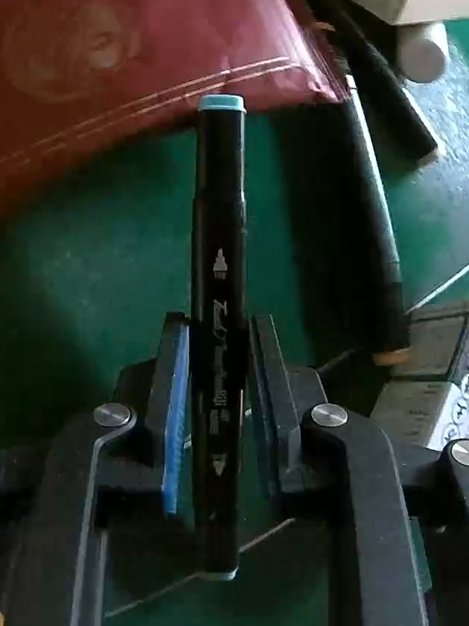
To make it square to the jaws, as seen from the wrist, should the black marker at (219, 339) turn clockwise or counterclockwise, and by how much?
0 degrees
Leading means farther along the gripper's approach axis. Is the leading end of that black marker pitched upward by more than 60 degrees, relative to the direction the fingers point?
yes
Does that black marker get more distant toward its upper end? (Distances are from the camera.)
no
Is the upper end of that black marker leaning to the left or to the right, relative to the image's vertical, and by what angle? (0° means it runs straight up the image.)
right by 1 degree
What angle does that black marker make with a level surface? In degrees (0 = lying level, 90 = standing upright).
12 degrees
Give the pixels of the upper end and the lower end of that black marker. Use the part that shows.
(222, 94) and (215, 580)
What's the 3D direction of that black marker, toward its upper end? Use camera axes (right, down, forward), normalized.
x=0.01, y=-0.99, z=-0.13
